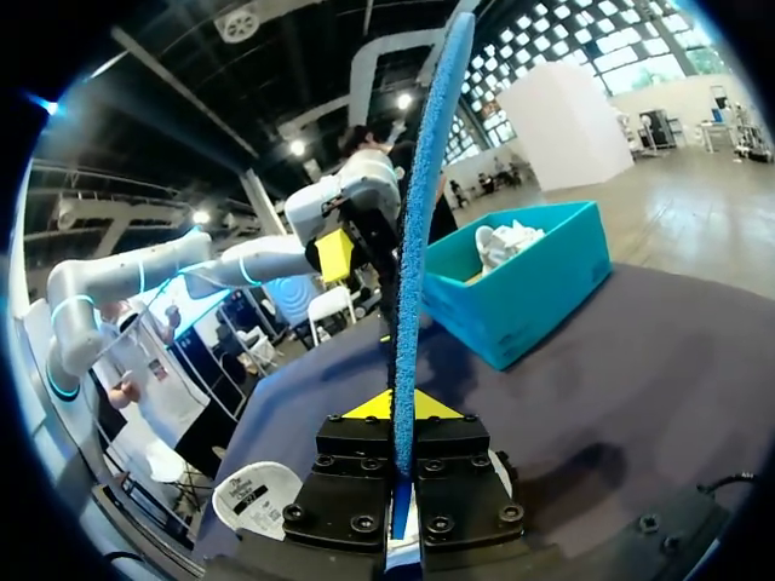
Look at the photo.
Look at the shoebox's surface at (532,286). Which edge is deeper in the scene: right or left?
Right

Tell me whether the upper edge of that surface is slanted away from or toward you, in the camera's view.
Toward

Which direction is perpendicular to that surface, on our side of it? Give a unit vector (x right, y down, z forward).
[0.18, 0.19, -0.97]

